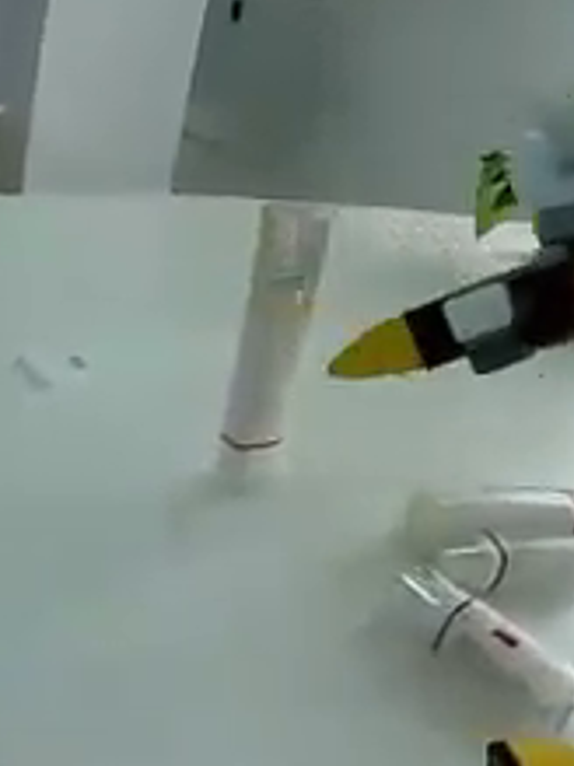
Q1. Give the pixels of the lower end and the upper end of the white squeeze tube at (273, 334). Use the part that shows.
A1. (244, 466) and (300, 203)

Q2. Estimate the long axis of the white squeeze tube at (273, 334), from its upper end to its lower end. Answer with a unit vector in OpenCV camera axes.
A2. (-0.21, 0.89, 0.40)

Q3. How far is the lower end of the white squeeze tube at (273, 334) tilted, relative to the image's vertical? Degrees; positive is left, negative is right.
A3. 12

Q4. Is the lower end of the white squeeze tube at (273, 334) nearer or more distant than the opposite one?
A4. more distant

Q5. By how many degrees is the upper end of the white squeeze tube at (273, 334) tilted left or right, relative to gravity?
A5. left by 1 degree

